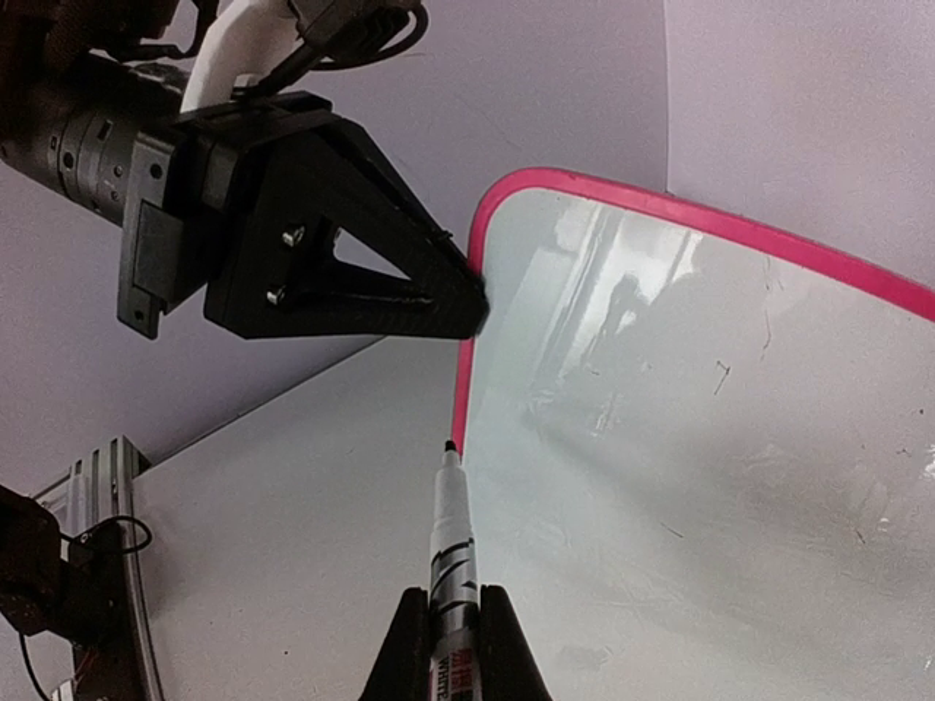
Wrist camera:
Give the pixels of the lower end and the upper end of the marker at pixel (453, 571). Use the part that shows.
(454, 700) and (452, 441)
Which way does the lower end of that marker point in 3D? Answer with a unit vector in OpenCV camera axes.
(0.03, 0.37, -0.93)
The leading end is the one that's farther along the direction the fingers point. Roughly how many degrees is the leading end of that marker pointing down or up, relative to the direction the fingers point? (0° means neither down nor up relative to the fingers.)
5 deg down
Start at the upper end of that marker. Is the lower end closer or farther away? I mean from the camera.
Closer
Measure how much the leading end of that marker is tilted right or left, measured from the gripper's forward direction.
1 deg left
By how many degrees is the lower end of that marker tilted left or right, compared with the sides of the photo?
0 deg
